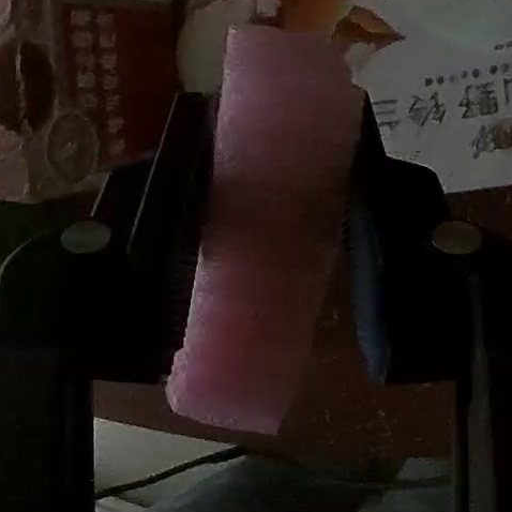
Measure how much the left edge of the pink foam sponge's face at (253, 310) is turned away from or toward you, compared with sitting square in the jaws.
0°
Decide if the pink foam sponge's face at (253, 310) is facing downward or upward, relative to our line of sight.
downward
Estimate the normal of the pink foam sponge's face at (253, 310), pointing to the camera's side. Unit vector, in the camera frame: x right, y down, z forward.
[-0.02, 0.51, -0.86]
